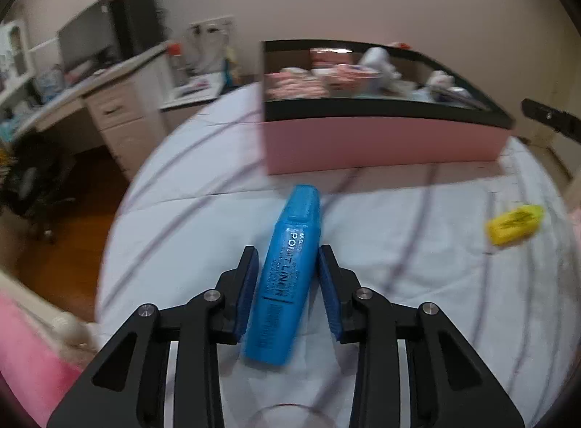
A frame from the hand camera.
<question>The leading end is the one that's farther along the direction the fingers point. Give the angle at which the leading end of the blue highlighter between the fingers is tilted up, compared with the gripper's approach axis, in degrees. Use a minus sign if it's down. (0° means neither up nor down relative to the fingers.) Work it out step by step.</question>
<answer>Ends: upper (309,184); lower (261,365)
Axis, lower to upper (right, down, forward): x=0.23, y=-0.85, z=0.47
Fingers: x=-0.03, y=-0.34, z=0.94
Result: 41</answer>
